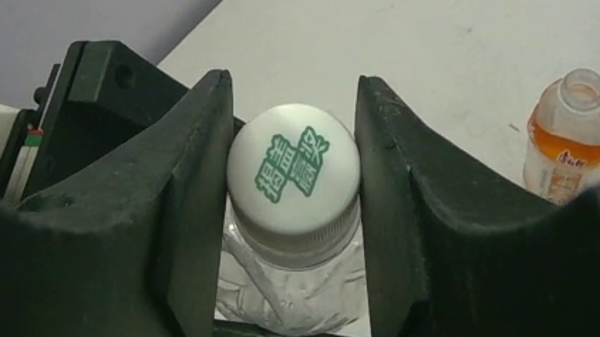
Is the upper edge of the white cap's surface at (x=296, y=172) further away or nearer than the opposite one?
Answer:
further away
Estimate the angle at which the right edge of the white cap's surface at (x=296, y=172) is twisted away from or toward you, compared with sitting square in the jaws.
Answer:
3° toward me
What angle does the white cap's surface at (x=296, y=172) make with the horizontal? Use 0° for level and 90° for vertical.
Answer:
13°
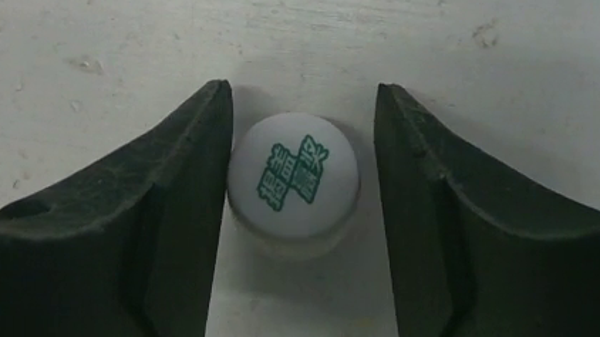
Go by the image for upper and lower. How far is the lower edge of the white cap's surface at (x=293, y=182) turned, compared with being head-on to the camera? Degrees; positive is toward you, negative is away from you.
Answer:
2
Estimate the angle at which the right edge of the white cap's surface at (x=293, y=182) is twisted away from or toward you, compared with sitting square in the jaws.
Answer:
1° toward me
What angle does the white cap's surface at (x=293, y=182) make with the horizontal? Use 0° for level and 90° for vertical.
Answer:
16°
